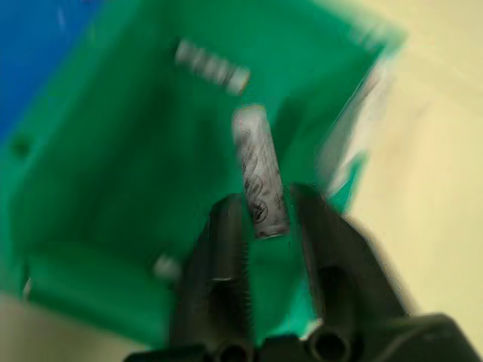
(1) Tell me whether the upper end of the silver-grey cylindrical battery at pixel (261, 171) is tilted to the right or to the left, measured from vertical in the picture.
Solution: To the left
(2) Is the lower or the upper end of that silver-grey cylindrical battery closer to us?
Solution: The lower end
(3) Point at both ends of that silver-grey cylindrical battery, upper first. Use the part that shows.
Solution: (246, 107) and (275, 236)
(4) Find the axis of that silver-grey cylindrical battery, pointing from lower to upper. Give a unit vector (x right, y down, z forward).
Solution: [-0.17, -0.89, 0.42]
